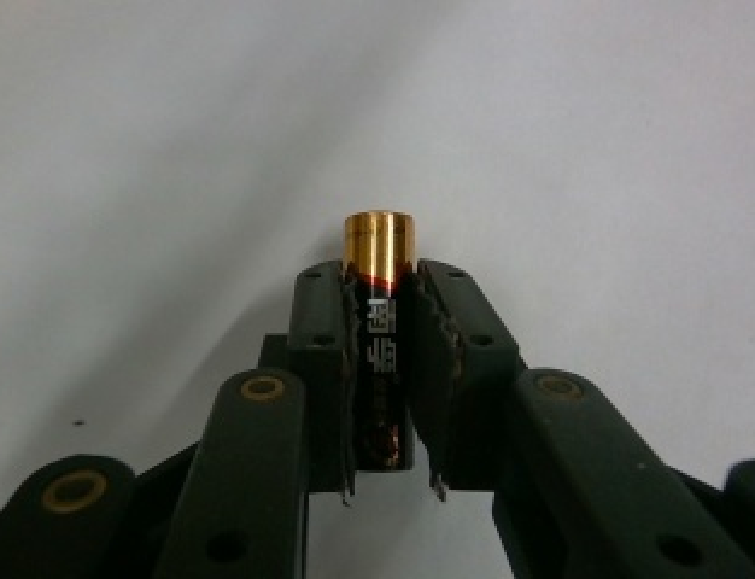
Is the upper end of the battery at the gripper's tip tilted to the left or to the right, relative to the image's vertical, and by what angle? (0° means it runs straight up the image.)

1 deg left.

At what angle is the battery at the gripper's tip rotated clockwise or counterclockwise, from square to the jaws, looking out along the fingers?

1 deg CCW.

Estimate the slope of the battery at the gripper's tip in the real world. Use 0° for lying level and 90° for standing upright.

6 deg.

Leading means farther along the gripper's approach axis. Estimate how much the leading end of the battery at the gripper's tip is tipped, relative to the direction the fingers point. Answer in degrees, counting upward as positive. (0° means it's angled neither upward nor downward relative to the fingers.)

69

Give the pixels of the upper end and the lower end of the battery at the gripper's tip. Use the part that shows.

column 377, row 211 and column 383, row 471

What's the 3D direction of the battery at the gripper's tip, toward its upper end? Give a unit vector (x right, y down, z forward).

x=-0.02, y=-1.00, z=0.05

